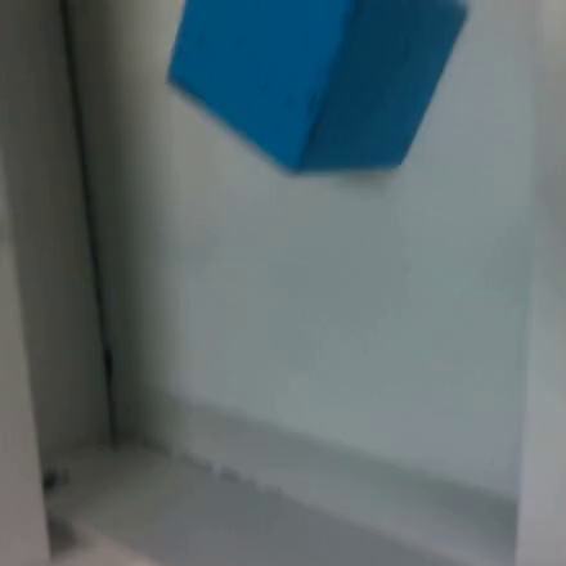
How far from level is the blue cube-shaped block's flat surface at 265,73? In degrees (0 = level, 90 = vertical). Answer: 13 degrees.
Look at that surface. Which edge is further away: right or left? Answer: The left edge.
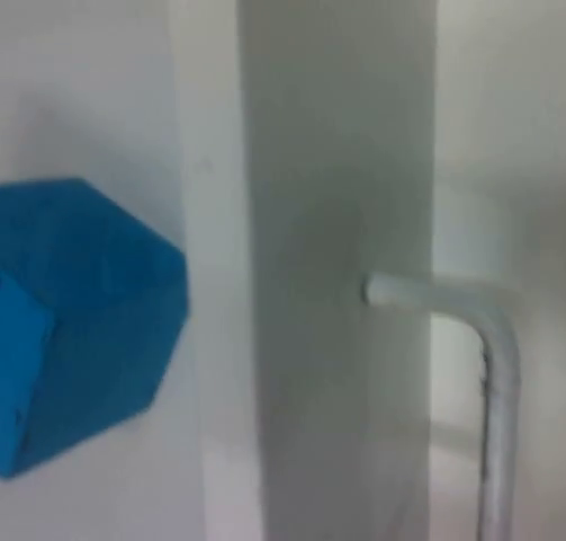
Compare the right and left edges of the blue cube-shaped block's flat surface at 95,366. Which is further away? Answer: The right edge.
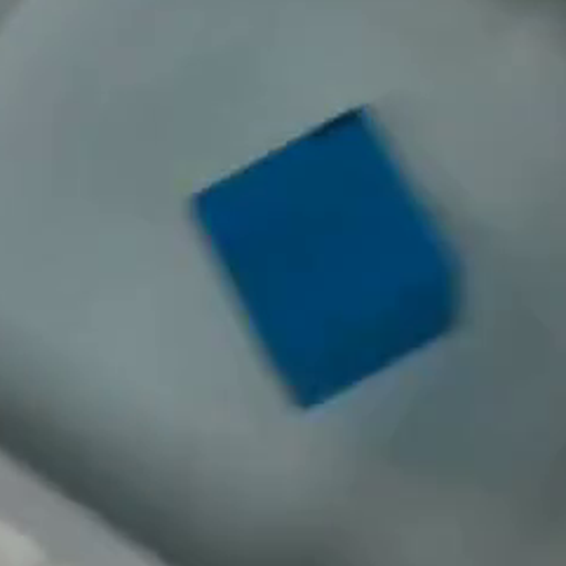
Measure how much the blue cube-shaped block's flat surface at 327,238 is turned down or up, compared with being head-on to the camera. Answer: Up by 18 degrees.
